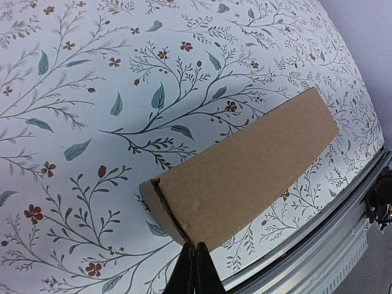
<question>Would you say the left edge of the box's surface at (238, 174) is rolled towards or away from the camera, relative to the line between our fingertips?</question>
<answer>Towards</answer>
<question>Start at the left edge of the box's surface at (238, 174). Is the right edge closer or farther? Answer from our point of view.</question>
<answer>Farther</answer>
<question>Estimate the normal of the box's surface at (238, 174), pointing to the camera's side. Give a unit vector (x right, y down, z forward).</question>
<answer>(0.32, -0.28, -0.91)</answer>
